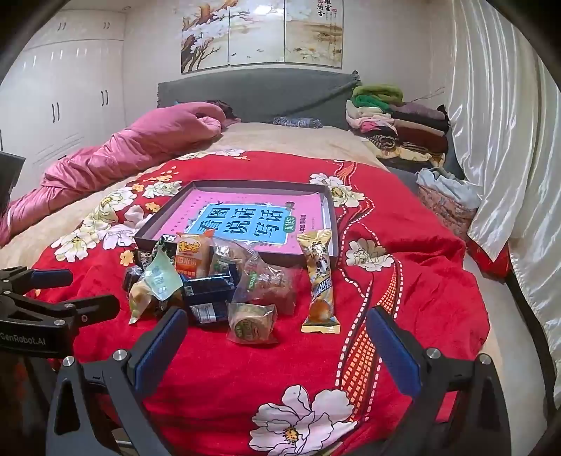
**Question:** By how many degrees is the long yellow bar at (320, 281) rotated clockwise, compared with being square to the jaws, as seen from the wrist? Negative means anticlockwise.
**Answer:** -1

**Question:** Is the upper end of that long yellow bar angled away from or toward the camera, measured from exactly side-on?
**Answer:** Away

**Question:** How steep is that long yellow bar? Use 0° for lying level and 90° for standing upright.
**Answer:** 25°

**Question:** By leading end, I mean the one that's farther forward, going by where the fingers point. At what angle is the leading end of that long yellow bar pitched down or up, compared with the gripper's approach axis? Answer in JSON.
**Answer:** {"direction": "up", "degrees": 52}

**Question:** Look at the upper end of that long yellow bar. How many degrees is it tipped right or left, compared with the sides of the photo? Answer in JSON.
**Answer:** {"direction": "left", "degrees": 4}

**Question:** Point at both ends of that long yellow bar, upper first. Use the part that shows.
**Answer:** (315, 229) and (323, 334)

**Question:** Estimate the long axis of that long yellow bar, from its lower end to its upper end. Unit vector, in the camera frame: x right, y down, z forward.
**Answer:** [-0.02, -0.89, 0.46]

